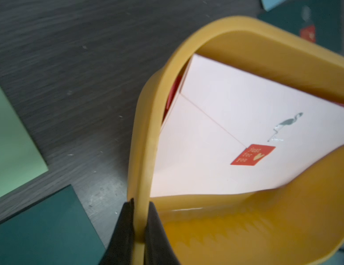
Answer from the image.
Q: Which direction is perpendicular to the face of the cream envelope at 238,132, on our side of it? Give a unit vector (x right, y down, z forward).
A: (0.38, 0.57, -0.73)
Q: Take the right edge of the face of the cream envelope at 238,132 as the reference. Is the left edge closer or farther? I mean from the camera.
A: Closer
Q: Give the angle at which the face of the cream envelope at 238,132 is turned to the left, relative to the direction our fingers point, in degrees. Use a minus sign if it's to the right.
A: -11
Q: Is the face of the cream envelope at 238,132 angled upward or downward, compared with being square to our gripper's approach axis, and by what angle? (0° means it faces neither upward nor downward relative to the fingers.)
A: Down by 7°
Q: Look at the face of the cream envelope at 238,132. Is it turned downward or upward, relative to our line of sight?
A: Down
